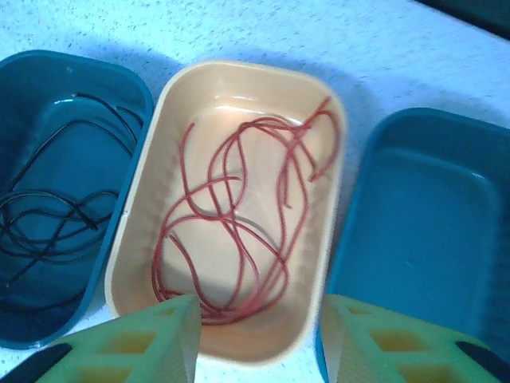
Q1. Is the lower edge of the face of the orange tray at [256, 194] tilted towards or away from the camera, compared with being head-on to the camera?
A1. towards

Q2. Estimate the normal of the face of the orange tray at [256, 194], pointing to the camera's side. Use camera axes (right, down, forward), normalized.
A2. x=-0.02, y=-0.22, z=-0.97

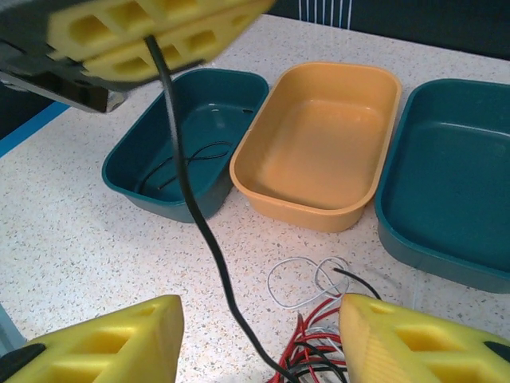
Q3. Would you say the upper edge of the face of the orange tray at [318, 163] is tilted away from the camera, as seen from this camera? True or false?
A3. true

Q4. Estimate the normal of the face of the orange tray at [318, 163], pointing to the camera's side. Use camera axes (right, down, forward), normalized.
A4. x=-0.18, y=-0.57, z=-0.80

